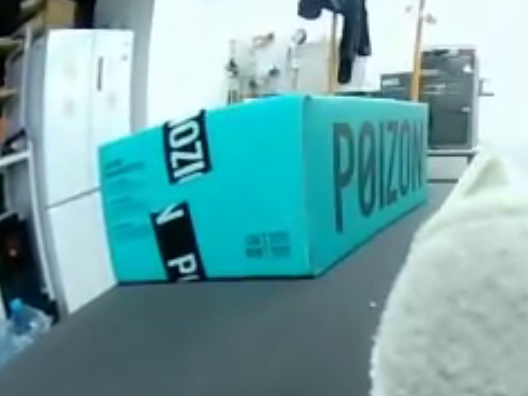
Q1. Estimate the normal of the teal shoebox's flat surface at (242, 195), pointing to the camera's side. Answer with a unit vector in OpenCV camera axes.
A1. x=-0.51, y=0.18, z=-0.84

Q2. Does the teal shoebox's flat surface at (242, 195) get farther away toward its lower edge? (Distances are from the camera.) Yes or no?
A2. yes

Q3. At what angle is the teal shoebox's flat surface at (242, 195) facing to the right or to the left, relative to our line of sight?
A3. 34 degrees left

